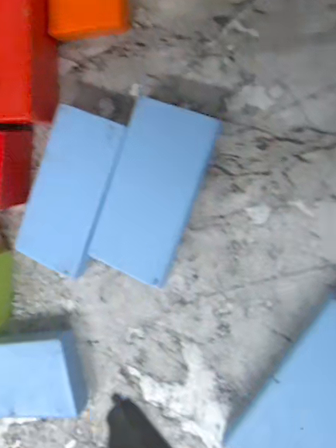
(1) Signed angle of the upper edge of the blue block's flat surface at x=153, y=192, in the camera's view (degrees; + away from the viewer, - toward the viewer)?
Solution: -3
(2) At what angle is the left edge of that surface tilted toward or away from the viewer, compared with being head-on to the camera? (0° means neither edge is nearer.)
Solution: Away by 12°.
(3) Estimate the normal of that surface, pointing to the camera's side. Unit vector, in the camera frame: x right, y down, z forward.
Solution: [-0.18, 0.10, -0.98]
